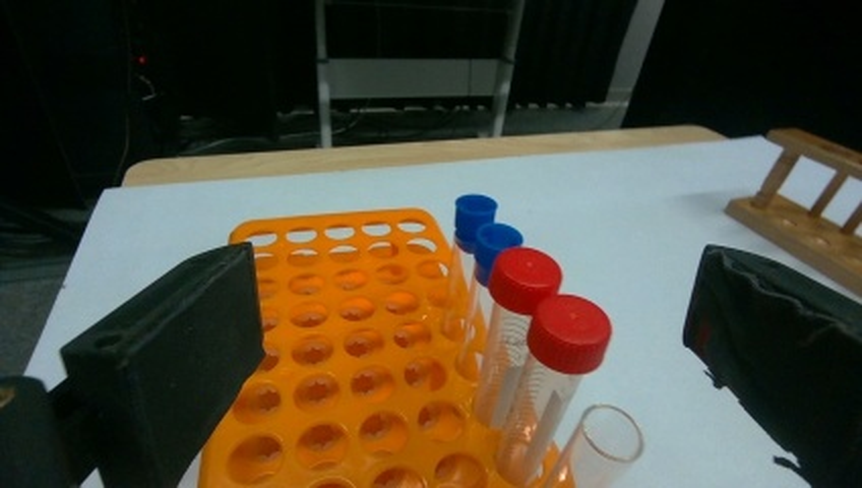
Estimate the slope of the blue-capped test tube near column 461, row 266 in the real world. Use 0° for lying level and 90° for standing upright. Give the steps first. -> Ends: upper column 472, row 193; lower column 450, row 339
Axis, lower to upper (right, down, forward): [0.07, -0.78, -0.62]
Up: [0.09, -0.80, -0.59]
Result: 88°
